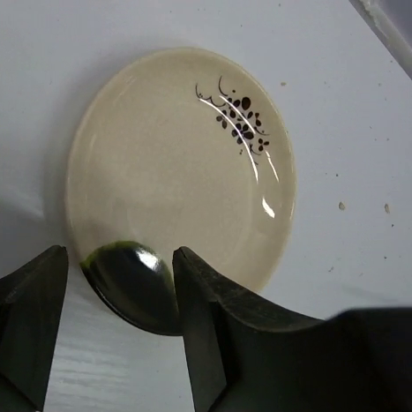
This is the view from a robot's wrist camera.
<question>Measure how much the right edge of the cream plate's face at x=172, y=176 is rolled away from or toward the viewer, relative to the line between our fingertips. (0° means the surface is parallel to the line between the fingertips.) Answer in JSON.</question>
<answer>{"direction": "away", "degrees": 28}</answer>
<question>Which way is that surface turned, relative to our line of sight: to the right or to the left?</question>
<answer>Right.</answer>
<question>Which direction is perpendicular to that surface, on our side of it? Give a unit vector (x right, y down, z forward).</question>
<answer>x=0.64, y=0.06, z=-0.76</answer>
